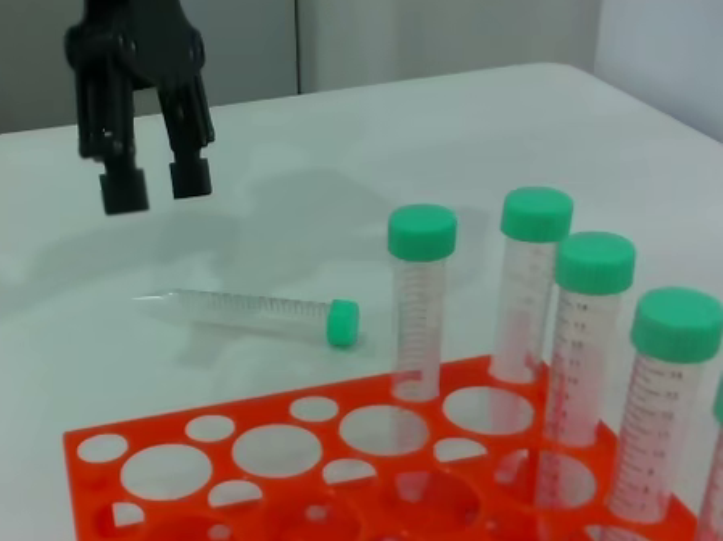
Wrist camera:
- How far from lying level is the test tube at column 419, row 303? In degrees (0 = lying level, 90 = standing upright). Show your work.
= Ends: upper column 423, row 205; lower column 415, row 400
Axis, lower to upper (right, down, forward): (-0.01, -0.81, -0.58)
Up: (0.03, -0.88, -0.47)
Result: 82°
